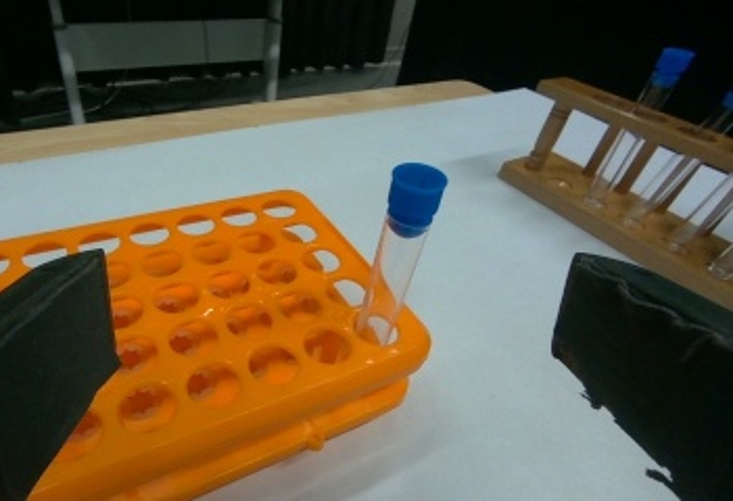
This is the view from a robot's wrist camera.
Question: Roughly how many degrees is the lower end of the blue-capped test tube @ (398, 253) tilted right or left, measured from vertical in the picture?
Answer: Left by 18 deg

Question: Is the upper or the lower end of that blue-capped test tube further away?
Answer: Lower

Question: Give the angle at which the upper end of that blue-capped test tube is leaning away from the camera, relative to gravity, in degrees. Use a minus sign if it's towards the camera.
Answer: -2

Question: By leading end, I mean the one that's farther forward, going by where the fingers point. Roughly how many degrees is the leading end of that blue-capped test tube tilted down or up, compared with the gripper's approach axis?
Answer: Down by 66 deg

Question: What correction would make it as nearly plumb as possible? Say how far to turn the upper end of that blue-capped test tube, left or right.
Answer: 0 deg

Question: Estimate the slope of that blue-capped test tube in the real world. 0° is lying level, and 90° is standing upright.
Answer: 88 deg

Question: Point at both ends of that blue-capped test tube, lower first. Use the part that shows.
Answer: (370, 340) and (427, 164)

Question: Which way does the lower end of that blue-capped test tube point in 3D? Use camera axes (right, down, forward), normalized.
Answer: [-0.19, 0.75, 0.63]

